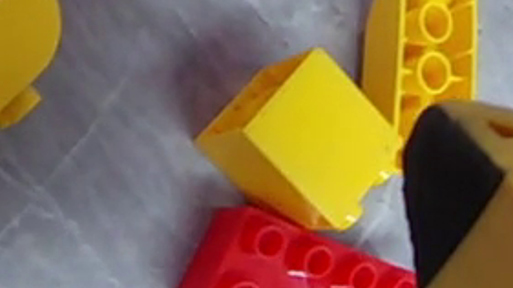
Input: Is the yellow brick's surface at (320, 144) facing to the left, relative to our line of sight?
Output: No
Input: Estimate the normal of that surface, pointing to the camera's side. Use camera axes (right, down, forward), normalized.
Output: x=0.47, y=-0.06, z=-0.88
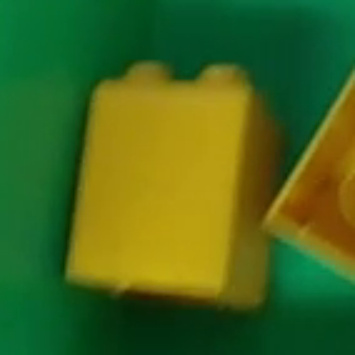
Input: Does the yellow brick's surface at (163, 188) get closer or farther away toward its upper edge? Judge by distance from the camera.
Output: Farther away
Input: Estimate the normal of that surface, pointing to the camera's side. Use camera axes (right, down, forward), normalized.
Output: x=-0.32, y=-0.21, z=-0.92
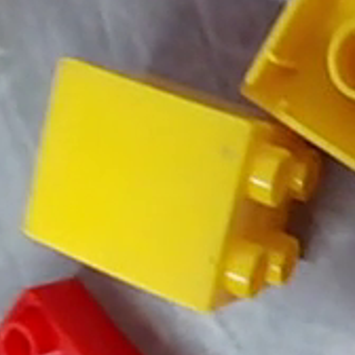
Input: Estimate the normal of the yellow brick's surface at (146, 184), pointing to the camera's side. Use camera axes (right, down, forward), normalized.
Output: x=-0.44, y=0.03, z=-0.90
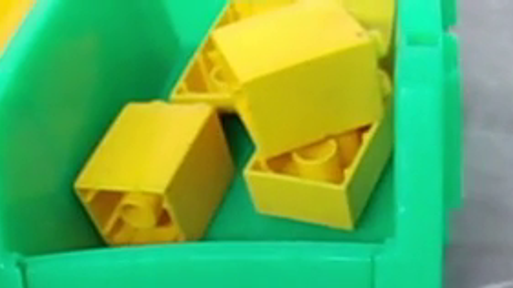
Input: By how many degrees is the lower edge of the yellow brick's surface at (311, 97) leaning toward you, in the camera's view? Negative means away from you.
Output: -36
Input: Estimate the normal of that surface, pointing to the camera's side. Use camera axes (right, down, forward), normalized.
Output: x=0.26, y=0.61, z=-0.75
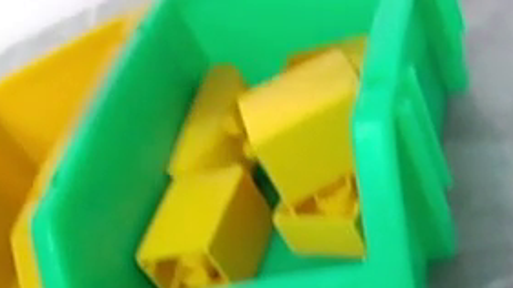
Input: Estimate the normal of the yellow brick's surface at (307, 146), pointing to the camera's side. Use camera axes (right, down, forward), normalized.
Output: x=0.18, y=0.53, z=-0.83
